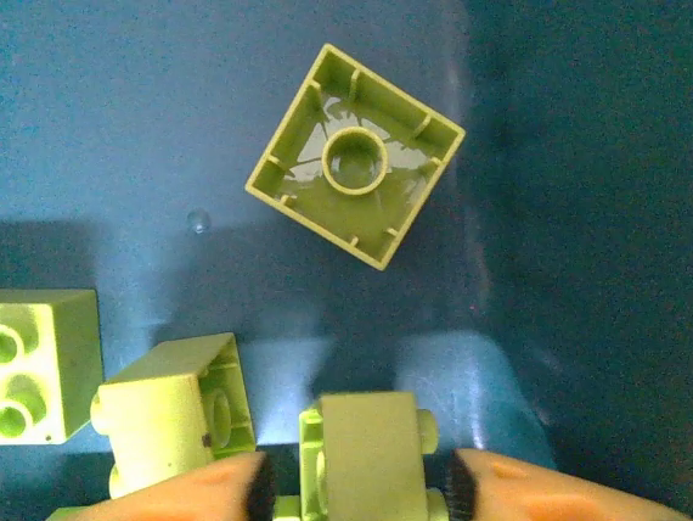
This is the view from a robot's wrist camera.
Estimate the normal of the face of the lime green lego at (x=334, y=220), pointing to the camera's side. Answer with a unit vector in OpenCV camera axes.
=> (0.00, 0.07, -1.00)
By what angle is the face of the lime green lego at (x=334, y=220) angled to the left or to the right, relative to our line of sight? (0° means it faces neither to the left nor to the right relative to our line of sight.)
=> to the left by 1°
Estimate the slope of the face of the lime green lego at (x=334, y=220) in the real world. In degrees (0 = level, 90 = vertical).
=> 0°
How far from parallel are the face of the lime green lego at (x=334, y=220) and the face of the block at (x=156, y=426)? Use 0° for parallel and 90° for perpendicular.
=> 3°
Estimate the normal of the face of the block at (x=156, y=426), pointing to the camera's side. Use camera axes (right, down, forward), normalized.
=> (0.06, 0.06, -1.00)
